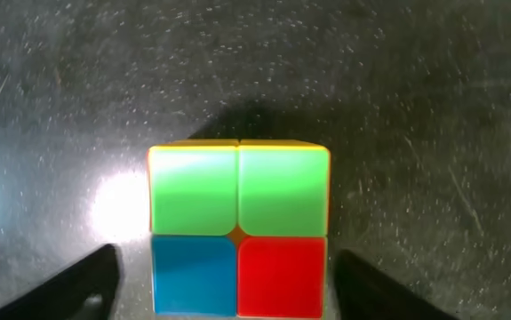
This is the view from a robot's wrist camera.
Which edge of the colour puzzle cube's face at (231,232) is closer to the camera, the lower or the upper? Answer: the upper edge
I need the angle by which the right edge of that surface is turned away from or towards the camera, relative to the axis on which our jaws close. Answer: 2° towards the camera
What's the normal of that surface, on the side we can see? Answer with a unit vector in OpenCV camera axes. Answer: (0.05, 0.09, -0.99)
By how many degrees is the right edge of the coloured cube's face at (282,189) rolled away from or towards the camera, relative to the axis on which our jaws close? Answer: 2° towards the camera
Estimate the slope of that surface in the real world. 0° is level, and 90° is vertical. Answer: 0°
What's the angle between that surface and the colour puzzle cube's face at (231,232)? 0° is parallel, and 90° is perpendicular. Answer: 0°
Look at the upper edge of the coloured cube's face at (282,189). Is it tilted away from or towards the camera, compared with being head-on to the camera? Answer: towards the camera
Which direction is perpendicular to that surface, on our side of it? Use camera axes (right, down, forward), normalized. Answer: (0.04, 0.10, -0.99)
